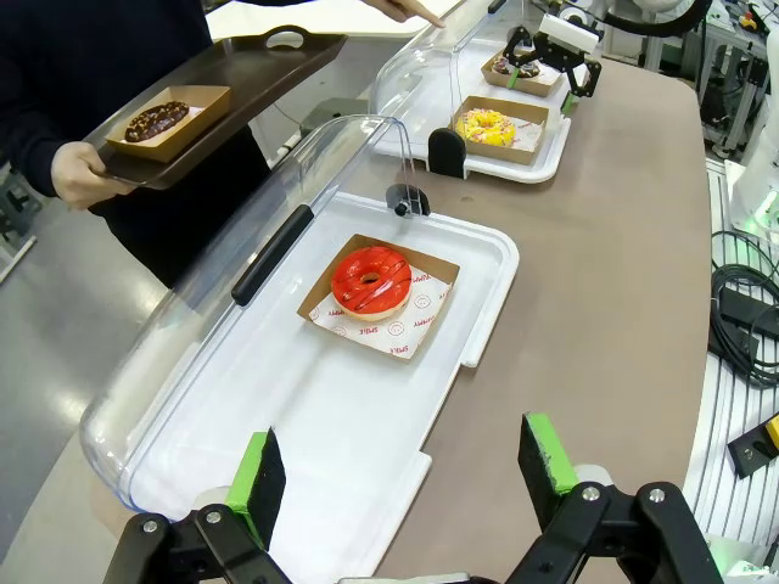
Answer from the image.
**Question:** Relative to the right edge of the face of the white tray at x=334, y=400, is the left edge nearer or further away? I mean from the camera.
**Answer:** further away

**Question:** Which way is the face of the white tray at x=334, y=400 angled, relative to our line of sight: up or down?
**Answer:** up

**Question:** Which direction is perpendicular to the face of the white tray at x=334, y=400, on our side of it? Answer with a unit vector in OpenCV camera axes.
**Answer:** (-0.15, -0.56, -0.82)

